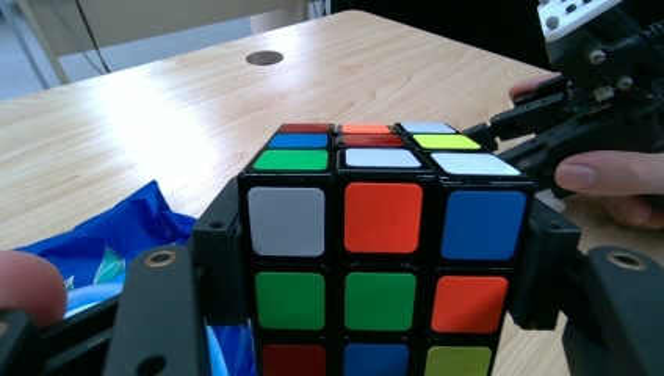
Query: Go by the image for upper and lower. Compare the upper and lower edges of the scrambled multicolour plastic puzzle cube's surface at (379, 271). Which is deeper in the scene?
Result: the lower edge
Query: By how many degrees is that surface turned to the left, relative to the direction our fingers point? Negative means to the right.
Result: 2
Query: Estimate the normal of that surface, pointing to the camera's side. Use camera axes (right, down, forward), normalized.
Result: x=-0.04, y=0.29, z=-0.96
